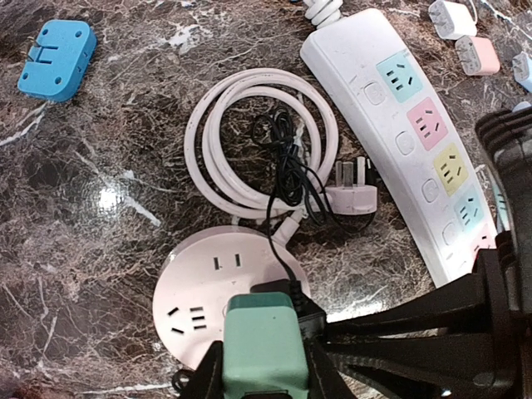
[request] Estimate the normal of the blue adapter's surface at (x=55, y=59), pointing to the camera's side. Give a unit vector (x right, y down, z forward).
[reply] (0.17, 0.01, -0.99)
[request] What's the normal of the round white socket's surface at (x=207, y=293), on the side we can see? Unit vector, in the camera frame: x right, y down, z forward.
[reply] (0.18, 0.01, -0.98)
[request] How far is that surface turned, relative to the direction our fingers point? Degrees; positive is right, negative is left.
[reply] 11
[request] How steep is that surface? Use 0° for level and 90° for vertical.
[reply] 0°
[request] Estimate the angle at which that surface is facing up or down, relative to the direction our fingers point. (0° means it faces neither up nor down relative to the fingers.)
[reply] up by 23°
